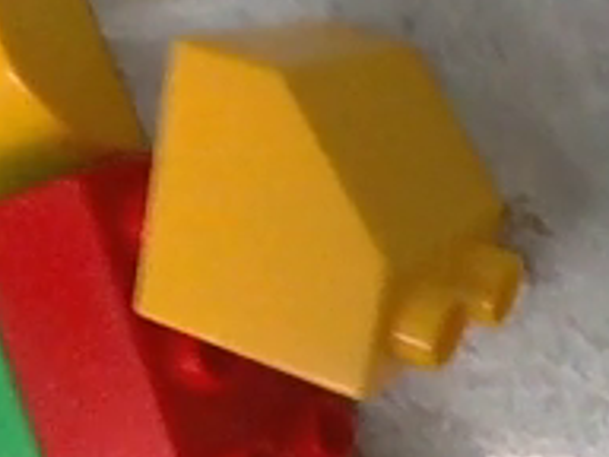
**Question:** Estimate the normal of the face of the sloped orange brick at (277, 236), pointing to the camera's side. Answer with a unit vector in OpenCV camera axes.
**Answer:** [-0.49, 0.20, -0.85]

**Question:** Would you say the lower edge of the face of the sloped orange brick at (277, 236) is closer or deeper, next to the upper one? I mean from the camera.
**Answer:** deeper

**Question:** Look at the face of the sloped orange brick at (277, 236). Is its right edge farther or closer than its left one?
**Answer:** closer

